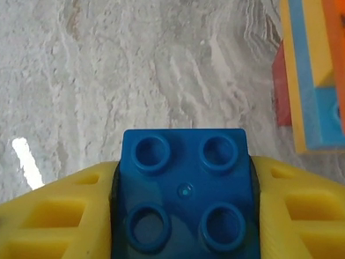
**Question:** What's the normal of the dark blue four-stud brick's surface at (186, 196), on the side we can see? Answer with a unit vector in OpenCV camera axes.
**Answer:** (-0.05, -0.38, -0.92)

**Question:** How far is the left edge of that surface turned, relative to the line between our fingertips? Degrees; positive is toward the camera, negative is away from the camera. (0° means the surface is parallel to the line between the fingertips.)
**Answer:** -1

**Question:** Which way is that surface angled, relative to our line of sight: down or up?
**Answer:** Up

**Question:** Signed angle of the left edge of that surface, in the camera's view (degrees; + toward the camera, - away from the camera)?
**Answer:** -1

